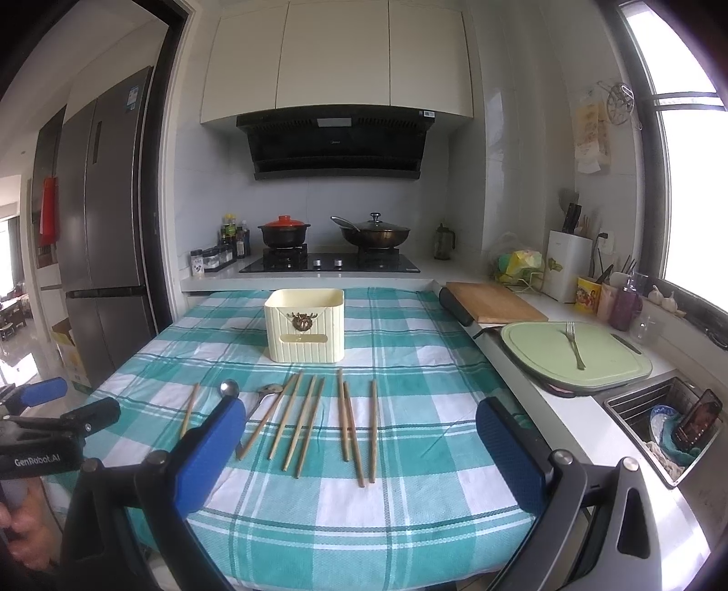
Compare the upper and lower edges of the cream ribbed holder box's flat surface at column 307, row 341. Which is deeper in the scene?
lower
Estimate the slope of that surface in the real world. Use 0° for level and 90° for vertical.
90°
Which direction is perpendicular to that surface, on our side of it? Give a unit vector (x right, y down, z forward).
[0.06, 0.31, -0.95]
